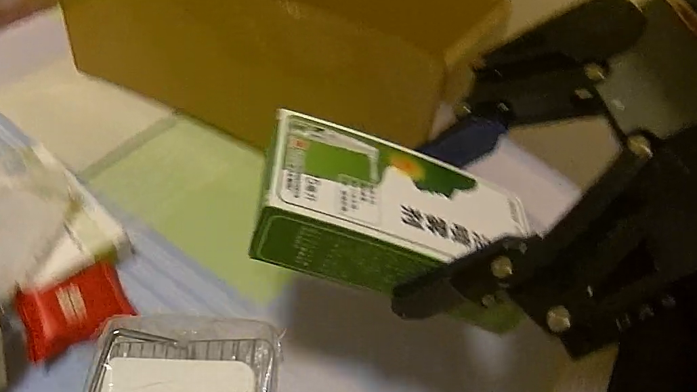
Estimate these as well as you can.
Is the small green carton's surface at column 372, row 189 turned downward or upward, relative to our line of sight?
Upward
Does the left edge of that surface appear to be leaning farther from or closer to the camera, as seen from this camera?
Closer to the camera
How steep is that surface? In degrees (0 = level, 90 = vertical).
11 degrees
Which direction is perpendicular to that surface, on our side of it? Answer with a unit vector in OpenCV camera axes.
x=0.34, y=-0.60, z=-0.72
